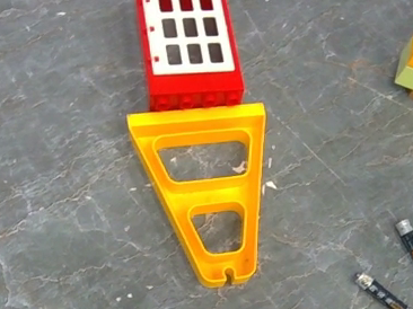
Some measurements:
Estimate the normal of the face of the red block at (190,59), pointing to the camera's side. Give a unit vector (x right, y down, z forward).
[0.11, -0.48, -0.87]

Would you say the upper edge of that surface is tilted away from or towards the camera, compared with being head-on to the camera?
away

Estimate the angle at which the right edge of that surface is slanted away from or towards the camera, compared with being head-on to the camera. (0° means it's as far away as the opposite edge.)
away by 6 degrees

